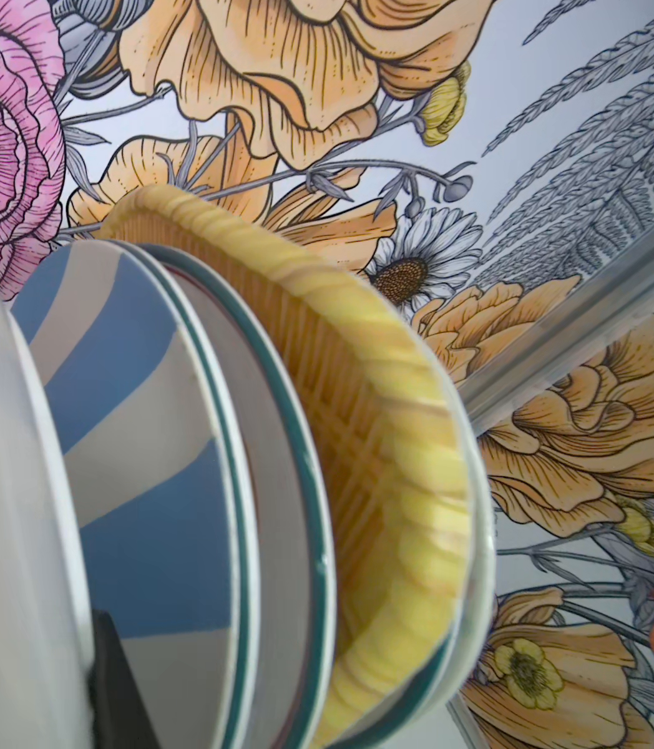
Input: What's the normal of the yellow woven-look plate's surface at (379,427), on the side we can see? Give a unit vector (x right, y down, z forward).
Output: (-0.62, 0.02, -0.78)
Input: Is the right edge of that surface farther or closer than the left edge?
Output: closer
